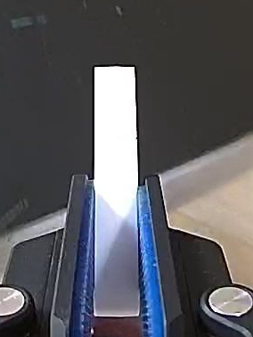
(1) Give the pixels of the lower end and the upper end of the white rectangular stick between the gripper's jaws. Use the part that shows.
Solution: <116, 316> and <114, 66>
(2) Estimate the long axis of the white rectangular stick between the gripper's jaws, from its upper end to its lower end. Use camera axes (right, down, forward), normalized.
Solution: x=0.01, y=0.99, z=-0.16
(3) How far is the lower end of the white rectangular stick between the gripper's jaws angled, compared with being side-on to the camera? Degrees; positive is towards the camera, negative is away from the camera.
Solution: 7
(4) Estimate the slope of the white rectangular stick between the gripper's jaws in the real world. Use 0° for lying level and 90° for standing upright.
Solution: 19 degrees
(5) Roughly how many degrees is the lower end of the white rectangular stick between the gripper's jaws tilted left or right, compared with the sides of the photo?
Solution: 0 degrees
